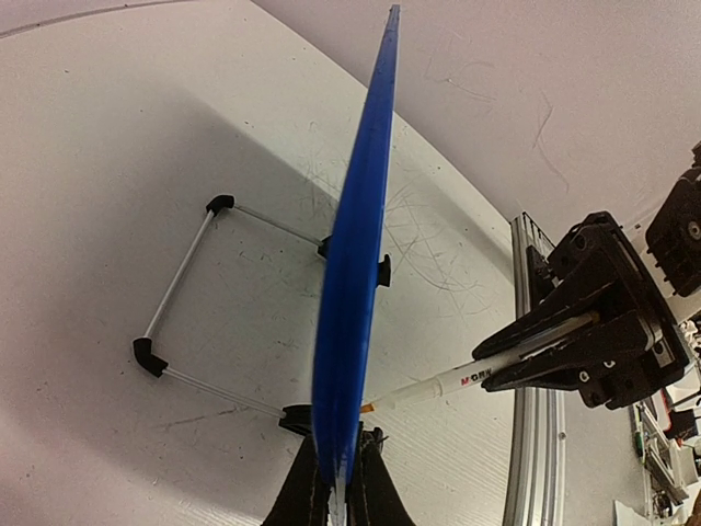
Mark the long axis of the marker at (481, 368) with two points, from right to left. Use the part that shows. (597, 313) and (361, 413)
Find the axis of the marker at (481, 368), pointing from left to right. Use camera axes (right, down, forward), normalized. (0.95, -0.29, 0.10)
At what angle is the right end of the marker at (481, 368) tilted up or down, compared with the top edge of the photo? 23 degrees up.
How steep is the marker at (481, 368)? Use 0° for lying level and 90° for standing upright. 38 degrees.
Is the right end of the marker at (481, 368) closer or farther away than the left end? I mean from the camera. Farther away.
